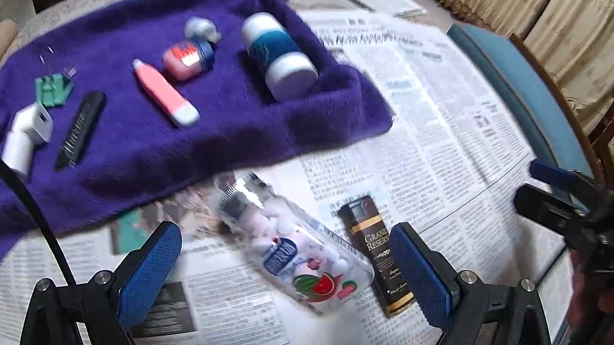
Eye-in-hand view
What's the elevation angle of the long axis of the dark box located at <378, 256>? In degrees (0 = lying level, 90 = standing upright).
2 degrees
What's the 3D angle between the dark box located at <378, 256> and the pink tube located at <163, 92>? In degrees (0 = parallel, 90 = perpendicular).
28 degrees
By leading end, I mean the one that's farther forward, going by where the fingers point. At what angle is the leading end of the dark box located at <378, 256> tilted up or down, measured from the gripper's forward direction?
Up by 49 degrees
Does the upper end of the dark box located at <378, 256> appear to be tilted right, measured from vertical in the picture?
Nope
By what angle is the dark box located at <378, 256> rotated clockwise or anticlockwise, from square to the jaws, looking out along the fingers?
Anticlockwise by 26 degrees
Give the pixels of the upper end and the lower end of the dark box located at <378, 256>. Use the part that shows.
<354, 199> and <400, 312>
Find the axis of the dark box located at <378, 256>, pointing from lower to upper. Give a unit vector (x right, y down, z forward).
[-0.37, -0.88, 0.30]
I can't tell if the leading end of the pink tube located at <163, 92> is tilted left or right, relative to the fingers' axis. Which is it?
Left
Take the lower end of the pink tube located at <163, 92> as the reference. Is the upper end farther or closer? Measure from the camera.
Farther
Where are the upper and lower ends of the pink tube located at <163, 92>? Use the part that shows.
<134, 60> and <193, 124>
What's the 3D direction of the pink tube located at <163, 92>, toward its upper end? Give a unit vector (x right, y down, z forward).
[-0.75, -0.65, 0.11]
